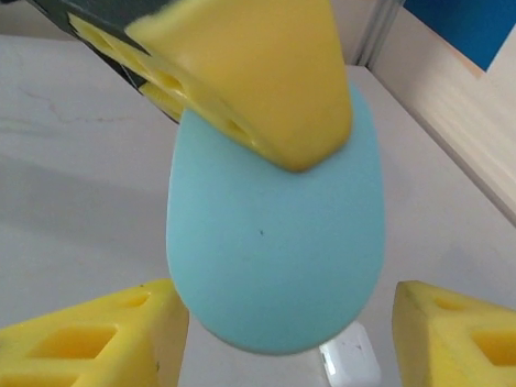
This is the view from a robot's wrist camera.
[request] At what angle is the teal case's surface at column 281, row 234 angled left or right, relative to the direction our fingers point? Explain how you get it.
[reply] Normal (right, down, forward): [-0.02, -0.10, -0.99]
Fingers: [0.06, -0.54, 0.84]
Result: 4° right
